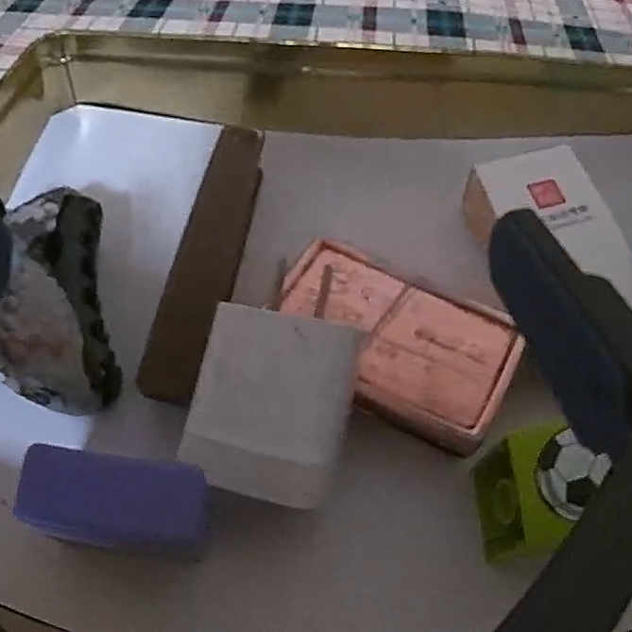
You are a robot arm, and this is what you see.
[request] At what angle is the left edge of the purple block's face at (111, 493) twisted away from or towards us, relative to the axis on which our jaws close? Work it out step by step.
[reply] Normal (right, down, forward): [0.06, -0.47, -0.88]
Line between the fingertips: [0.99, -0.03, 0.13]
Result: 3° away
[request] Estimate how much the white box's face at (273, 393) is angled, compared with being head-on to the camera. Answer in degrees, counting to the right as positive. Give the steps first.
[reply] Normal (right, down, forward): [-0.08, -0.26, -0.96]
Result: -8
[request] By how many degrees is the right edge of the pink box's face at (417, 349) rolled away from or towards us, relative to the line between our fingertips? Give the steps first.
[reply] Normal (right, down, forward): [0.02, -0.45, -0.89]
Line between the fingertips: [0.99, -0.03, 0.13]
Result: 5° towards
